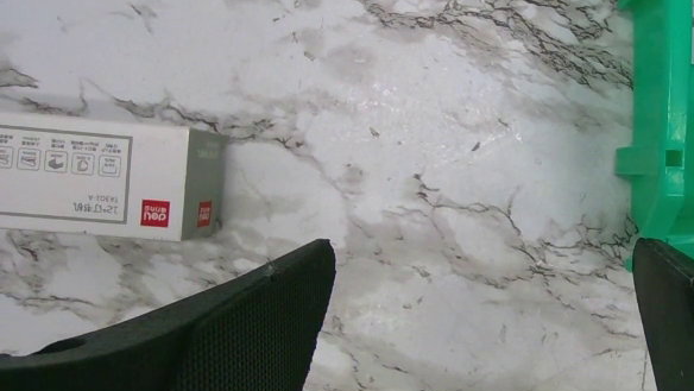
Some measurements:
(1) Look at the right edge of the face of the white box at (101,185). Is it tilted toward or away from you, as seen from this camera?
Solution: Toward me.
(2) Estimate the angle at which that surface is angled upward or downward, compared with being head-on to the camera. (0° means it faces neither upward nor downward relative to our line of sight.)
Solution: Downward by 2 deg.
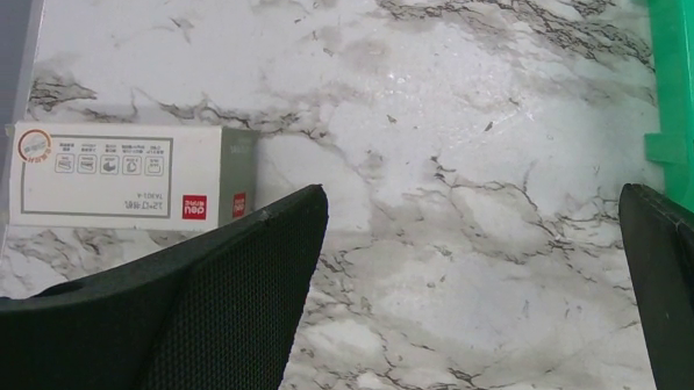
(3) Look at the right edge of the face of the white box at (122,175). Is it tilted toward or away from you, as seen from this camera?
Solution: Toward me.
